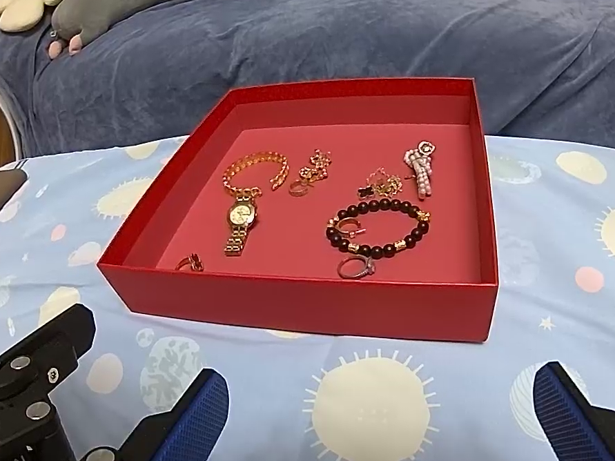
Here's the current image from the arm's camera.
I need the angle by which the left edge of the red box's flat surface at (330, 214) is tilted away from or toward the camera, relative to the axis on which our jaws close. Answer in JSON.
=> {"direction": "away", "degrees": 5}
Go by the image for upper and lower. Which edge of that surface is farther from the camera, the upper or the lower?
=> upper
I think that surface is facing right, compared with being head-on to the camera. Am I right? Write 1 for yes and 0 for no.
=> 0
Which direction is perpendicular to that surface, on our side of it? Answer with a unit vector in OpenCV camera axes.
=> [-0.20, -0.72, -0.67]
